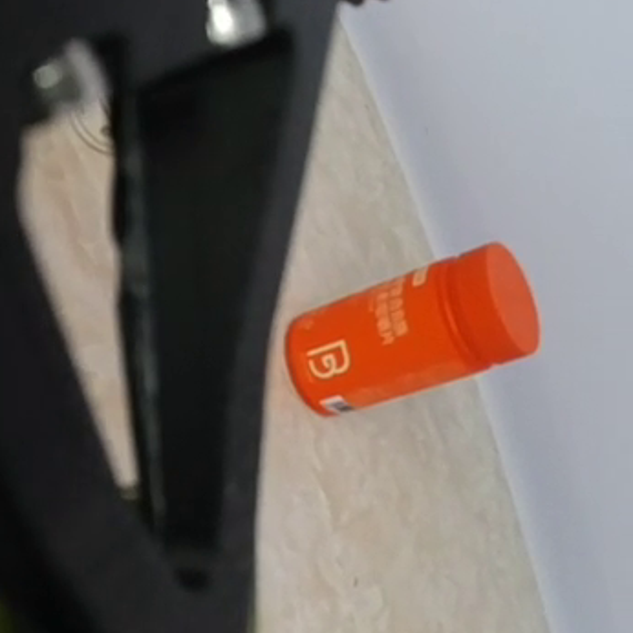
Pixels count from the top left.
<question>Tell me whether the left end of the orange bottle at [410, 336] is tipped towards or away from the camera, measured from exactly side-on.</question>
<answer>Away</answer>
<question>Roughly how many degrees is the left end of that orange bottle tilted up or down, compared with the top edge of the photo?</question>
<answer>Down by 18 degrees</answer>
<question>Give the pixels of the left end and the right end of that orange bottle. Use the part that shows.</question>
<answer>[289, 375] and [534, 297]</answer>
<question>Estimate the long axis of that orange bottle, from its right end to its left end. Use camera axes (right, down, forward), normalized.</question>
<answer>[-0.82, 0.29, 0.49]</answer>
